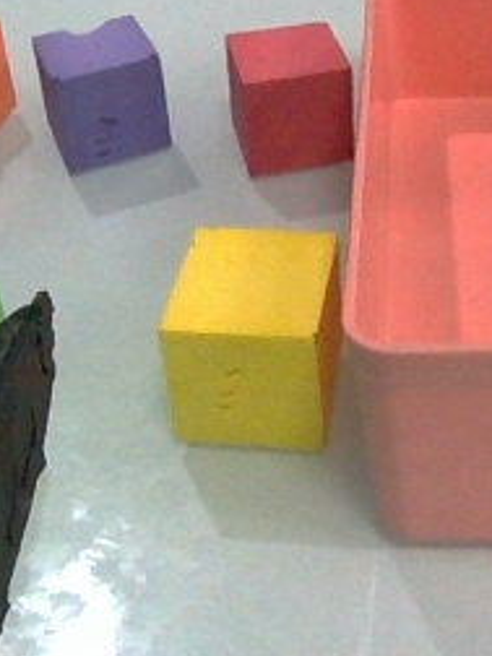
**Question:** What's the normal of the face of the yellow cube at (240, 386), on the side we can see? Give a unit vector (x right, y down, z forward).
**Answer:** x=-0.21, y=0.70, z=-0.69

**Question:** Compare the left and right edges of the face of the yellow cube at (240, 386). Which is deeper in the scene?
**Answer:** the left edge

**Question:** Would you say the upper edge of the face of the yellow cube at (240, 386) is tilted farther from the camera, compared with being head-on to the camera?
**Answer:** no

